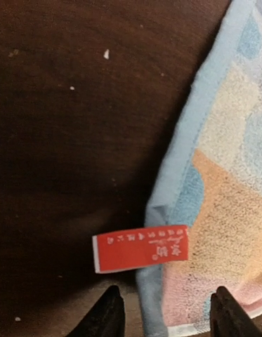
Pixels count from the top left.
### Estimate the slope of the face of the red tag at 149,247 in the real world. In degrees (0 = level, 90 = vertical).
18°

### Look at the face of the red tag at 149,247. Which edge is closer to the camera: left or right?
left

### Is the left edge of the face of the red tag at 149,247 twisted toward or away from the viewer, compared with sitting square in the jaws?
toward

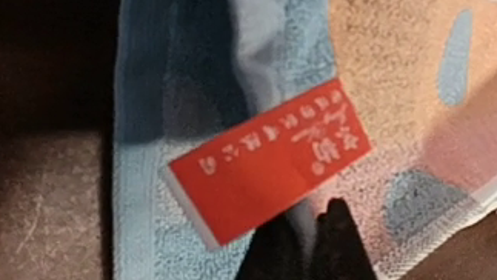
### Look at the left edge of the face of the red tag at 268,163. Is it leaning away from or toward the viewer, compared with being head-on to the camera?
toward

